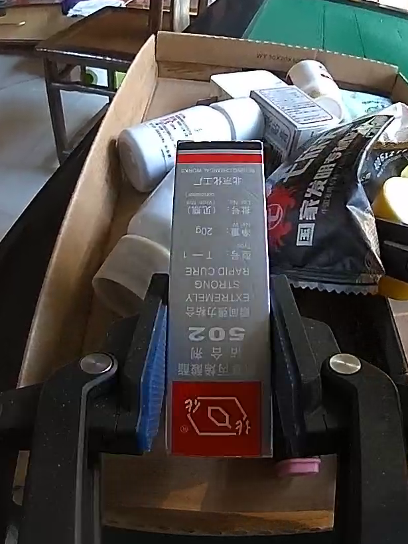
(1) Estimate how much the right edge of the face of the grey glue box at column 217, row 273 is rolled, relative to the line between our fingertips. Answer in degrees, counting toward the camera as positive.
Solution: 0
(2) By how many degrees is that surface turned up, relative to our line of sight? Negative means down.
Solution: 17
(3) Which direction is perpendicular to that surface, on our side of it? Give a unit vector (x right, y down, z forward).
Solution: (-0.02, -0.30, -0.95)
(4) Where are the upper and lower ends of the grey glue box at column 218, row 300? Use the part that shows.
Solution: column 217, row 140 and column 219, row 458
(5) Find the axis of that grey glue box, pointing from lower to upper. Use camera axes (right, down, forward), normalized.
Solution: (0.01, -0.96, 0.29)
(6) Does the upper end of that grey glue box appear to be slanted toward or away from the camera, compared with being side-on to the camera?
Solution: Away
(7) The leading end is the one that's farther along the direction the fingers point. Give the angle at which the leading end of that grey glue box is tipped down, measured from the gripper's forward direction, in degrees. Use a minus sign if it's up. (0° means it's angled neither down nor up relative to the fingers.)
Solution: -47
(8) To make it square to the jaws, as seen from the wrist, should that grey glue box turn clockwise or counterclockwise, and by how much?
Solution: 0 degrees
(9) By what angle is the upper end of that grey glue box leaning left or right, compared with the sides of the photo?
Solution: 0 degrees
